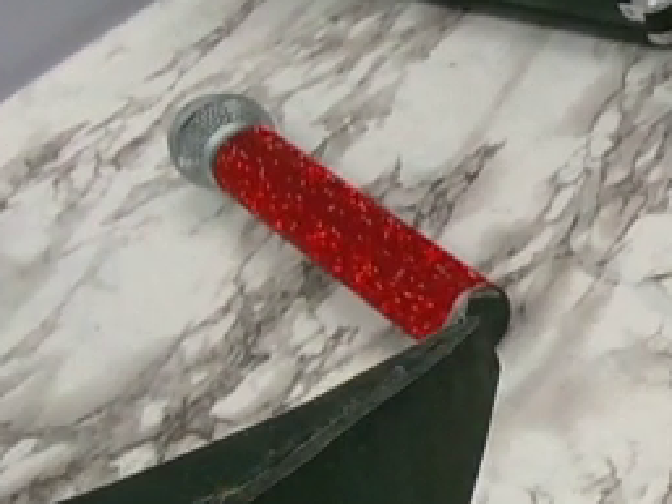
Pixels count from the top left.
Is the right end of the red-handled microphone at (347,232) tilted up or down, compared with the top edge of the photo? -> Down
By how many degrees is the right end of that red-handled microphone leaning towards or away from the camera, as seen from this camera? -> Towards by 49°
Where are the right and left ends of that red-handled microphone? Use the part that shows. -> (496,341) and (181,111)
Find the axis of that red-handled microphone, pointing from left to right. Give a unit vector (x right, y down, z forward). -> x=0.52, y=0.43, z=-0.74
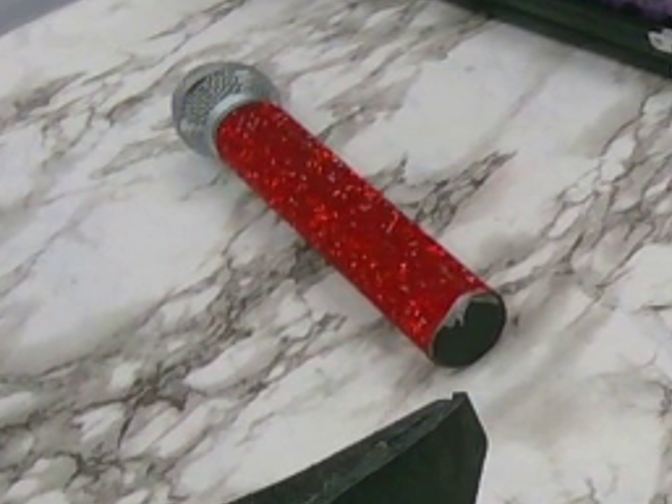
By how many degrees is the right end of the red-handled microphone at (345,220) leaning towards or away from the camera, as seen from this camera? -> Towards by 48°
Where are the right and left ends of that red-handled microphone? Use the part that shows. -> (485,350) and (188,74)
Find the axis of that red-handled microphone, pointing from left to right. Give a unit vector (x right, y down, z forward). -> x=0.48, y=0.51, z=-0.72
